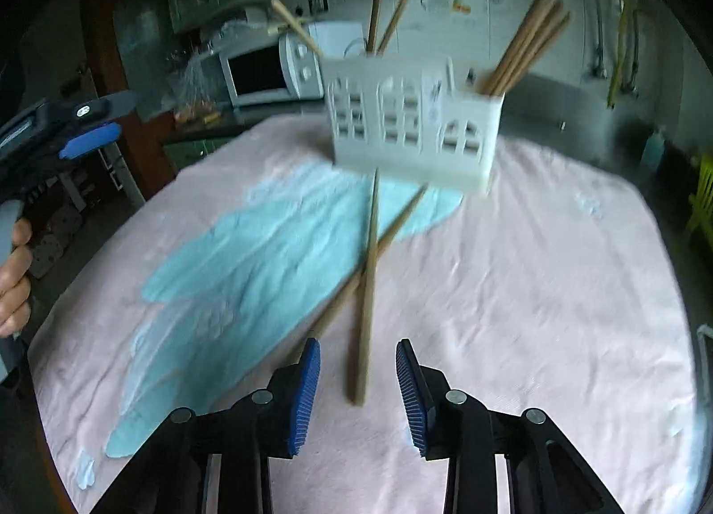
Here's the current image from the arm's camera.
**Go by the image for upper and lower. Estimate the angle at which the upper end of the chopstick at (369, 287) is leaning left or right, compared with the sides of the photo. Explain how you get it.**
Ends: upper (377, 169); lower (359, 405)
Result: 4° right

